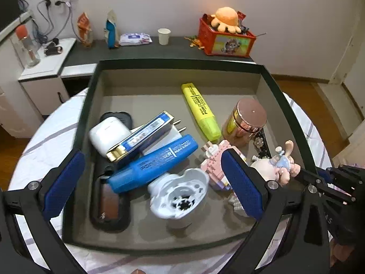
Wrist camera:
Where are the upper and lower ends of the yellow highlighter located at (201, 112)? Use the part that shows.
(185, 82) and (217, 142)
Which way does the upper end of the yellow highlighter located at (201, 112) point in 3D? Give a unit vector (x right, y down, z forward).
(-0.34, -0.84, 0.42)
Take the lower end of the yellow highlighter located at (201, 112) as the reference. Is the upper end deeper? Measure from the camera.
Yes
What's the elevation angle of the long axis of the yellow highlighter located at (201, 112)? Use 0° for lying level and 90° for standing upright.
1°
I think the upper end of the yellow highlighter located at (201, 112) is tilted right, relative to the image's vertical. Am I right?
No
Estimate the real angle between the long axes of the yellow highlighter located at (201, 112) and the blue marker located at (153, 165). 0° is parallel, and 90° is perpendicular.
72°
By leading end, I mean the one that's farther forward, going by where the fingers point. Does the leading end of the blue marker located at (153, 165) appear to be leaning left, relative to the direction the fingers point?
No
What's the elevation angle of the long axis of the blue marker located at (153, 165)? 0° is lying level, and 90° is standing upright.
4°
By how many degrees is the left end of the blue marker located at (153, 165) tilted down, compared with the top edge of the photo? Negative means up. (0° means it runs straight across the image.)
31
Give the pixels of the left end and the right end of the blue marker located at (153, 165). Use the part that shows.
(110, 189) and (194, 139)
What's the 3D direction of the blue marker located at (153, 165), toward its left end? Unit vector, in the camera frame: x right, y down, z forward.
(-0.79, 0.50, -0.36)
